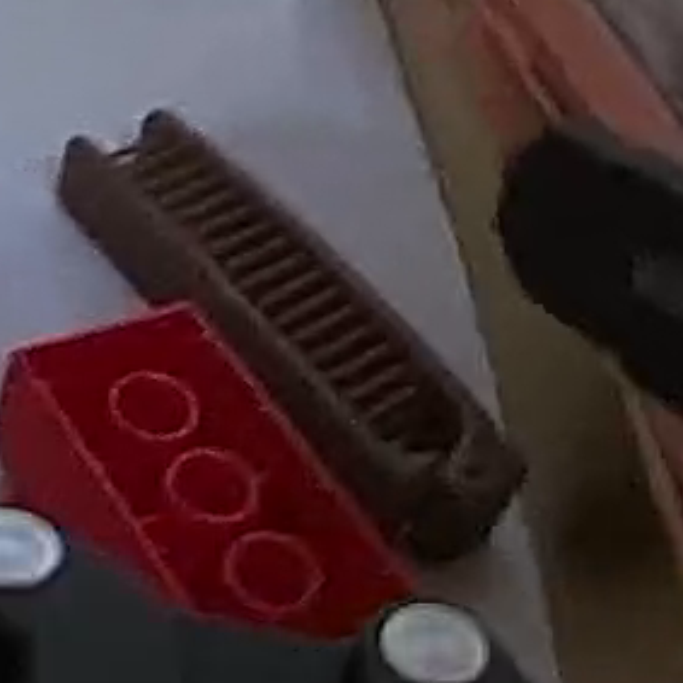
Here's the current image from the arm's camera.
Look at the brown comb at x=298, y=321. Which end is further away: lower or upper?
the upper end
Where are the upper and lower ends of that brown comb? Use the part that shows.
x=92, y=119 and x=495, y=527
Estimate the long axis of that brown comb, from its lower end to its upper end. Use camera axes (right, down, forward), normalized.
[-0.67, -0.63, 0.40]
